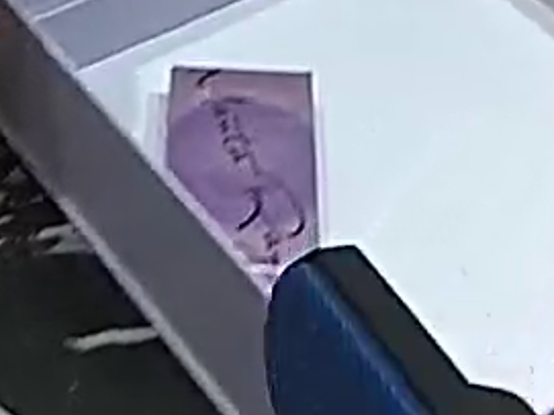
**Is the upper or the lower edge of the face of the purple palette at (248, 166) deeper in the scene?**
Upper

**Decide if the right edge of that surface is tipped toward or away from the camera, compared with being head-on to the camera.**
Away

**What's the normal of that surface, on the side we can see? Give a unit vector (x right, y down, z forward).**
[0.17, -0.66, -0.73]

